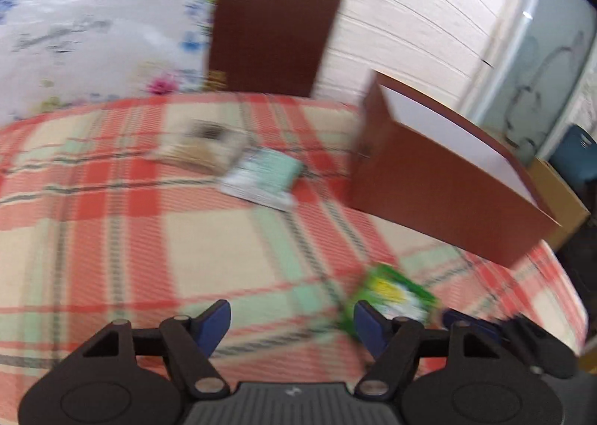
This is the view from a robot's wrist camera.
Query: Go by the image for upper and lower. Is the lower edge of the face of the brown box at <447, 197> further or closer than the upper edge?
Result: Further.
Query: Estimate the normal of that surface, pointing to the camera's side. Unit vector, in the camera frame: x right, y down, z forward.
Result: (-0.16, 0.71, -0.69)
